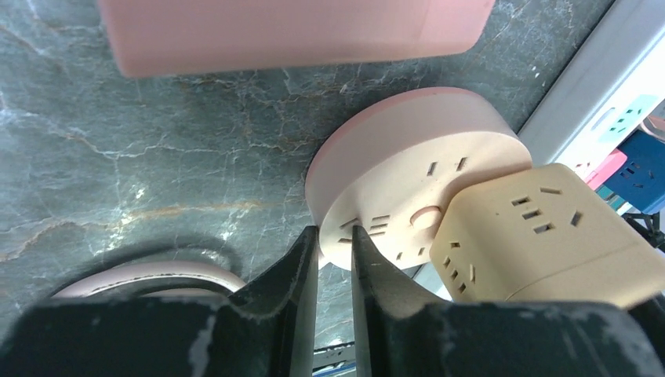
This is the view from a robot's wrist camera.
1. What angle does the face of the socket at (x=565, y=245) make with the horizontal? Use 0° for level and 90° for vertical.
79°.
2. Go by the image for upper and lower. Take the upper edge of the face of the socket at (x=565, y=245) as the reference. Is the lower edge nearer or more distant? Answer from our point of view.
Nearer.
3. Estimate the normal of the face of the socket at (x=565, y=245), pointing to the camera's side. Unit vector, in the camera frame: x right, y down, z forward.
[-0.15, -0.76, -0.63]
